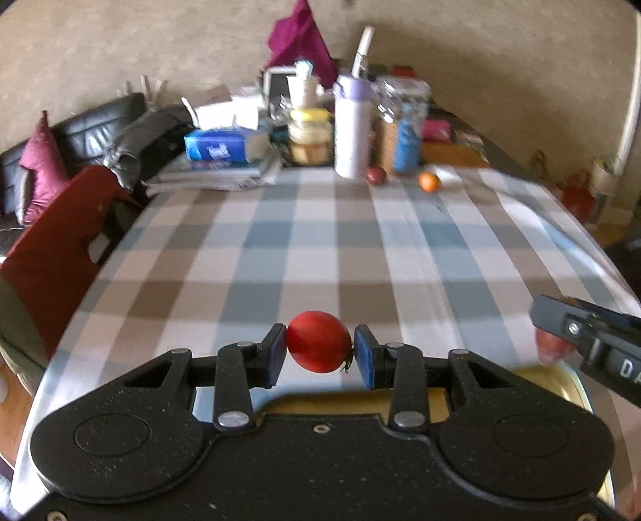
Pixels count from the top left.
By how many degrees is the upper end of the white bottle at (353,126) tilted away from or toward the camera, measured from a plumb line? 1° away
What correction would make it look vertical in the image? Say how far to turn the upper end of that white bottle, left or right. turn it 3° left
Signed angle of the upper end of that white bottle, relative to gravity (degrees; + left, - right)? -1
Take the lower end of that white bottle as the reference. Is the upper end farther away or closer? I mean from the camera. closer
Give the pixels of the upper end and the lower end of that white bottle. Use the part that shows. (355,76) and (350,178)
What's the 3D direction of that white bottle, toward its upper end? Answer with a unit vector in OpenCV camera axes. x=0.00, y=-0.76, z=-0.64
